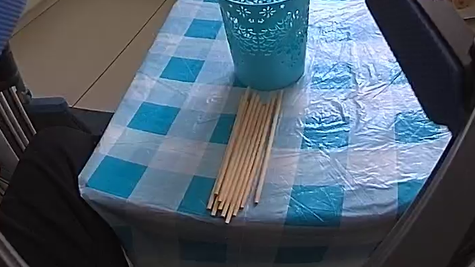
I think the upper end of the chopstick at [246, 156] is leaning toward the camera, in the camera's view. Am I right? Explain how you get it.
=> Ends: upper [268, 89]; lower [220, 221]
Axis, lower to upper (right, down, forward): x=0.24, y=-0.72, z=0.65
Result: No.
